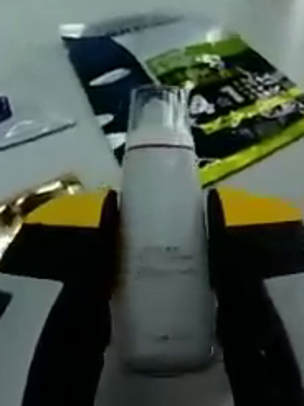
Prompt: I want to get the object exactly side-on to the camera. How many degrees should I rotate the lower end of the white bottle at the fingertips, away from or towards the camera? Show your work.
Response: Ends: lower <166, 374>; upper <158, 86>
Axis, upper to lower (right, down, forward): [0.01, 0.93, -0.36]
Result: Turn it 20° away from the camera

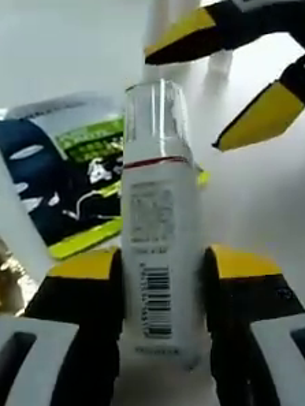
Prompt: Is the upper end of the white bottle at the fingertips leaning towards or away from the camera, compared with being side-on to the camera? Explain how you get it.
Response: Ends: upper <153, 80>; lower <166, 368>
Axis, lower to upper (right, down, forward): [-0.04, -0.97, 0.23]
Result: Away

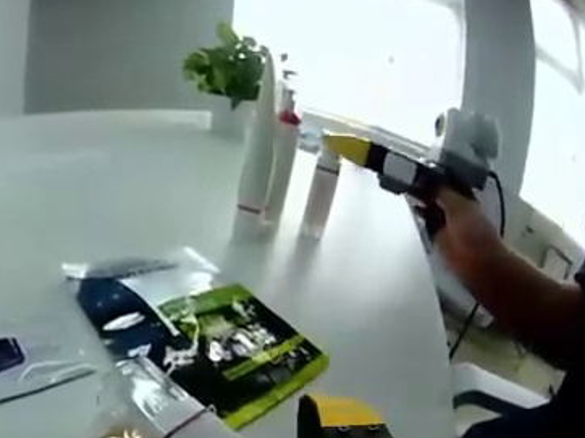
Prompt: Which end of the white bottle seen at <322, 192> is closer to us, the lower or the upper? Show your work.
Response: Ends: upper <331, 148>; lower <310, 235>
Axis, lower to upper (right, down, forward): [0.26, -0.91, -0.34]
Result: Upper

